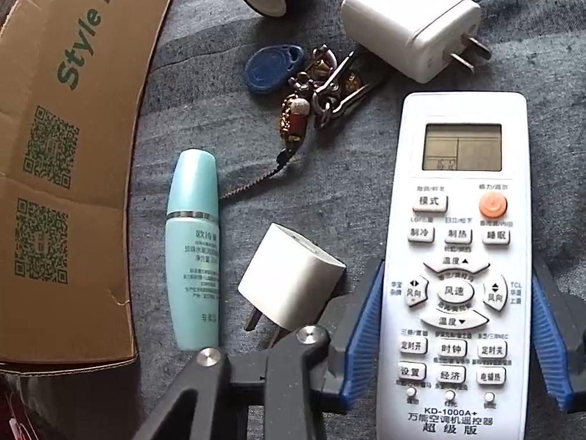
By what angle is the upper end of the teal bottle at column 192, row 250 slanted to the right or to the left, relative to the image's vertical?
to the left by 2 degrees
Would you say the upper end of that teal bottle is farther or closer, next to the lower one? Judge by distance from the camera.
farther
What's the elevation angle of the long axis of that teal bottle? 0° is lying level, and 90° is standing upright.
1 degree
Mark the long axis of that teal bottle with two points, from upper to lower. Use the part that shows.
column 196, row 148 and column 201, row 351
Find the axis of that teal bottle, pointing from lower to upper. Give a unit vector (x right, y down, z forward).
(-0.05, -0.97, 0.25)
